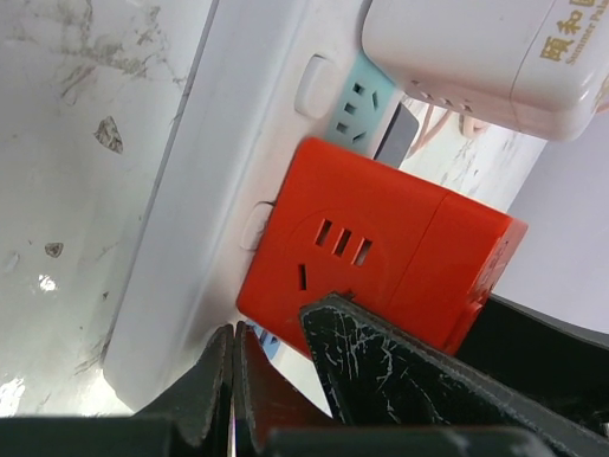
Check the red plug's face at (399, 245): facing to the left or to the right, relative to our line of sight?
left
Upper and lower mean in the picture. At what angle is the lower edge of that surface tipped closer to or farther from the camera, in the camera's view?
2° farther
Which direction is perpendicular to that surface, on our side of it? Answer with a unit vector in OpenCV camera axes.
x=-0.46, y=0.01, z=-0.89
